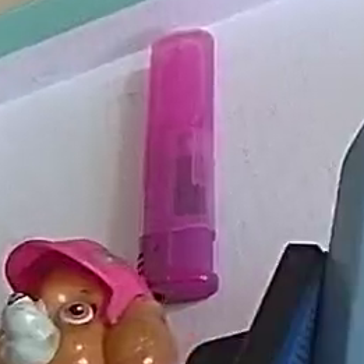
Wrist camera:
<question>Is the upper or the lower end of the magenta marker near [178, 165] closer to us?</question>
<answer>Lower.</answer>
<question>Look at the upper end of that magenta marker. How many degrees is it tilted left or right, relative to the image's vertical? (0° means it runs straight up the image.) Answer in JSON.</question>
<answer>{"direction": "right", "degrees": 1}</answer>
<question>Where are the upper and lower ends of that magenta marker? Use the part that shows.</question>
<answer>[182, 29] and [178, 302]</answer>
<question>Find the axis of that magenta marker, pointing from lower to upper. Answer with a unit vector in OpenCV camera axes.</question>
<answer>x=0.02, y=-0.82, z=0.57</answer>
